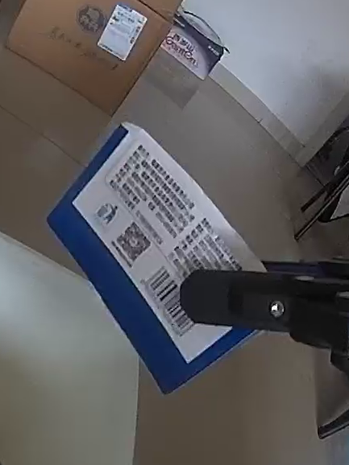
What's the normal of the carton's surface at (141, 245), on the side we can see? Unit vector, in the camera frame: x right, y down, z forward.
[-0.20, 0.01, -0.98]
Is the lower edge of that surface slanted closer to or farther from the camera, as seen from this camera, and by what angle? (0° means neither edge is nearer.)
Farther from the camera by 2 degrees
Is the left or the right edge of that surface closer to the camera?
The right edge
